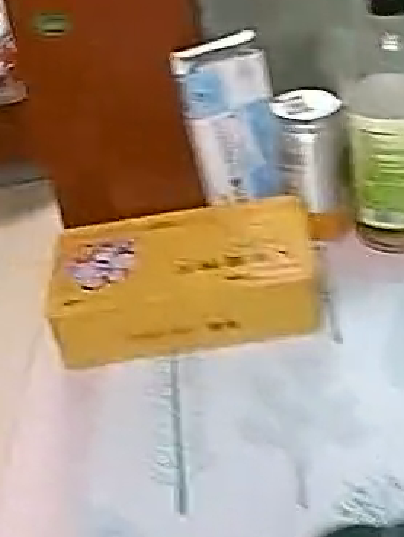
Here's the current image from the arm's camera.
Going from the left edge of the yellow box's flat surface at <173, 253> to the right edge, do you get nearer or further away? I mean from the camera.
Nearer
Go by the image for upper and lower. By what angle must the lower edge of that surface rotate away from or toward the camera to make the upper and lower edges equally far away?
Turn it 53 degrees away from the camera
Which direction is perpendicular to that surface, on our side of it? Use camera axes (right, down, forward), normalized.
[-0.15, -0.78, -0.61]
